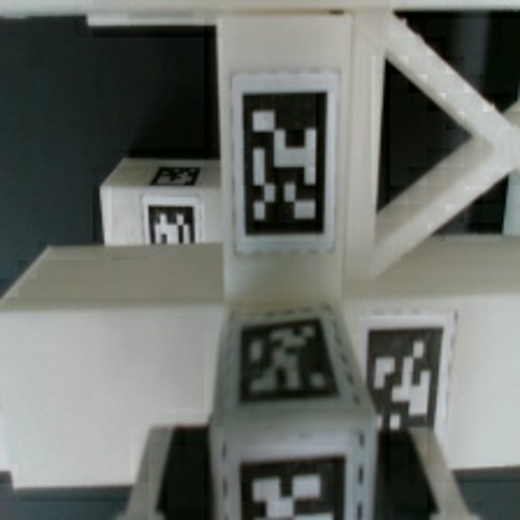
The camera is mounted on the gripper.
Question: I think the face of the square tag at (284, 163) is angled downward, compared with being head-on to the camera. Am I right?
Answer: yes

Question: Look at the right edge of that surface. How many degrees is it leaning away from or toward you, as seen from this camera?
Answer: away from me by 4 degrees

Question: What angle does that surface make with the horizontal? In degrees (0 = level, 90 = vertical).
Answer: 2 degrees

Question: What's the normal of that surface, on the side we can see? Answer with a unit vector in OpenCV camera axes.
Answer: (0.01, 0.34, -0.94)

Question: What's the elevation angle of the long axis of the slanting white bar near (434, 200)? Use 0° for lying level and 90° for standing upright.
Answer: 1 degree

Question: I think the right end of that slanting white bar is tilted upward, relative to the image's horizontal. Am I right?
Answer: yes

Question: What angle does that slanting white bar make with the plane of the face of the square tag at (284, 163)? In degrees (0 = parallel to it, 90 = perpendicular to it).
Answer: 1 degree

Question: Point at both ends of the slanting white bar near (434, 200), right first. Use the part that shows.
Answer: (512, 140) and (367, 251)

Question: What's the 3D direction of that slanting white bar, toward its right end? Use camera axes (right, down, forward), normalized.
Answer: (0.90, -0.40, -0.15)

